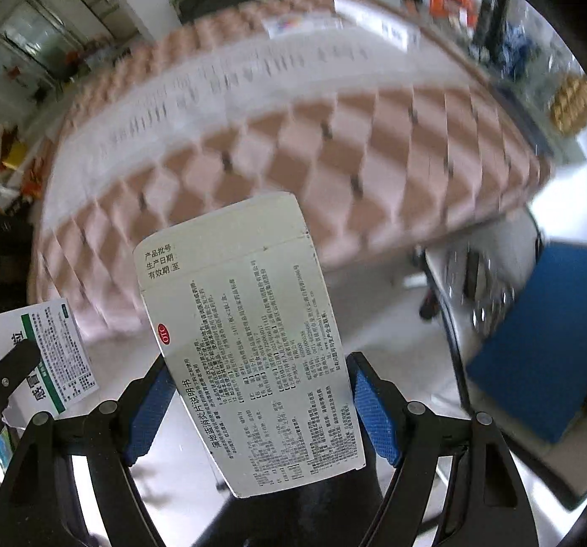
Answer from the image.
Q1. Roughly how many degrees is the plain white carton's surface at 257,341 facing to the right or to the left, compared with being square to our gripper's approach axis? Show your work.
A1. Normal (right, down, forward): [0.13, 0.02, -0.99]
Fingers: [-0.12, -0.22, 0.97]
Result: 1° to the right

